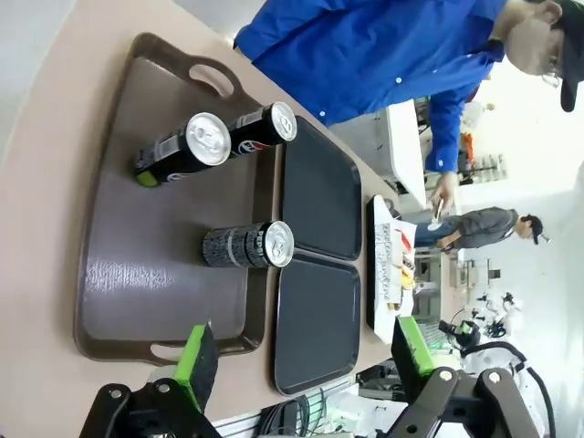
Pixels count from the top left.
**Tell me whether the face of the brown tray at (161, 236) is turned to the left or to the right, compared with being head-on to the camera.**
right

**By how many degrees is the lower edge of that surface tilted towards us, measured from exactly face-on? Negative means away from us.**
5

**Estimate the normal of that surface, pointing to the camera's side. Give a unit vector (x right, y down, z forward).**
(0.81, -0.11, -0.58)

